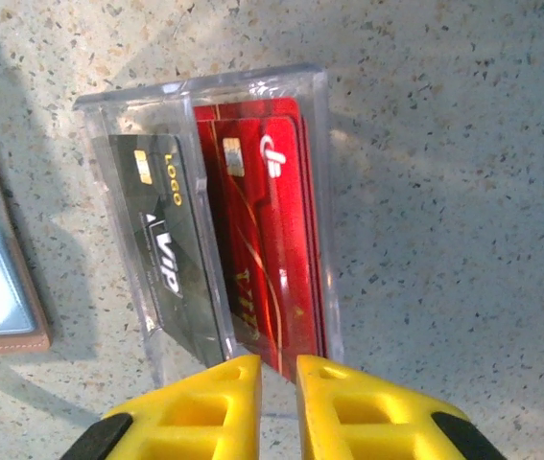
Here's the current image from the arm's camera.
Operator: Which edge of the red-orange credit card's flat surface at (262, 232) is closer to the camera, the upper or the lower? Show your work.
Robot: Normal (right, down, forward): [-0.74, 0.32, -0.60]
Result: the upper edge
